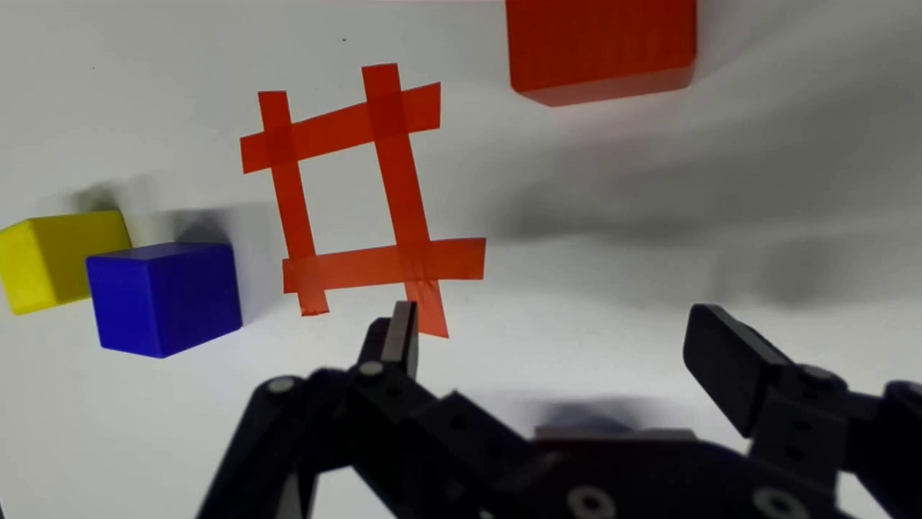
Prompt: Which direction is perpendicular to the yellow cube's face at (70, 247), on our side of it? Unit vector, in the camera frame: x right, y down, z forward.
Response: [0.87, -0.22, -0.44]

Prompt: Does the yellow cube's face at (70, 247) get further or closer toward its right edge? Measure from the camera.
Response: Further

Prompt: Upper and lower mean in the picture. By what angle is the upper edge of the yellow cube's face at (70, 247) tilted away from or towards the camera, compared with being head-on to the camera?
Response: 15 degrees away

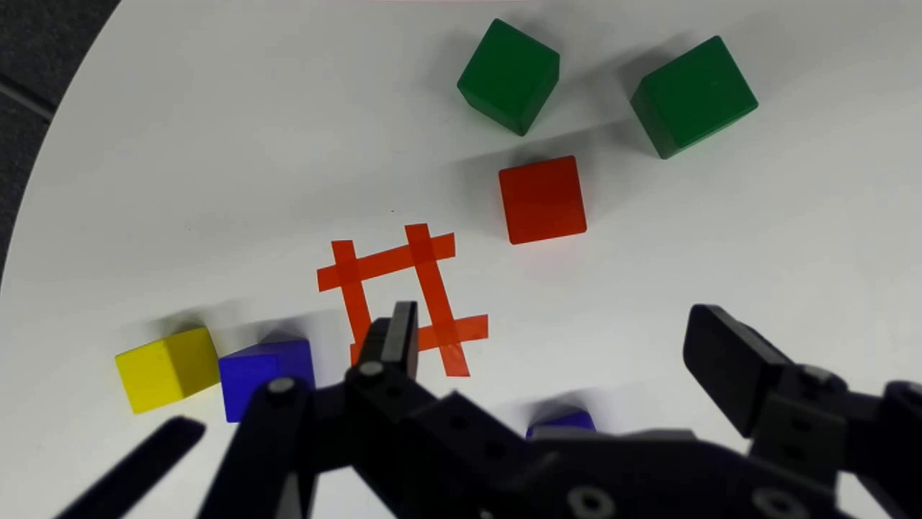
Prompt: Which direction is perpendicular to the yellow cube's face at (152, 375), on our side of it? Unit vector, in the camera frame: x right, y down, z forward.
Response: [-0.16, 0.06, -0.98]

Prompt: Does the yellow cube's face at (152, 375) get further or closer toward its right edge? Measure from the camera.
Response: Closer

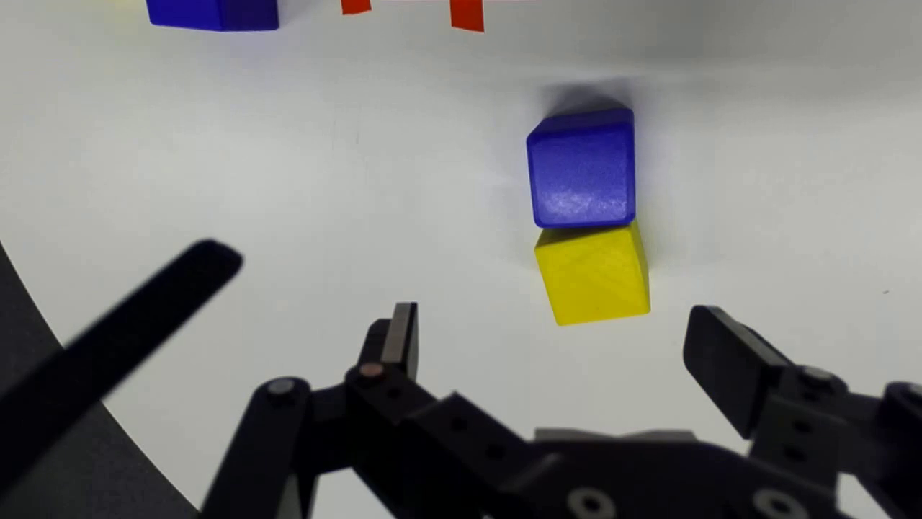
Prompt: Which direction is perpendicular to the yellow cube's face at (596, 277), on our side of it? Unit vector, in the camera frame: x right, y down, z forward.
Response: [-0.30, 0.43, -0.85]

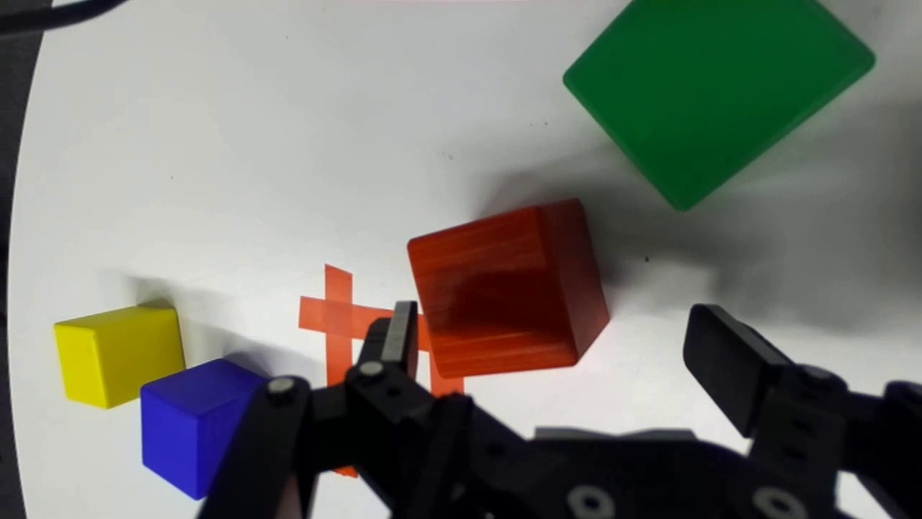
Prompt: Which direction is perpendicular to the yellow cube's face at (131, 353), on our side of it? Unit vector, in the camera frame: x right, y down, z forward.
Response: [0.88, -0.05, -0.48]

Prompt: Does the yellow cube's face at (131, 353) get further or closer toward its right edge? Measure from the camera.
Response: Further

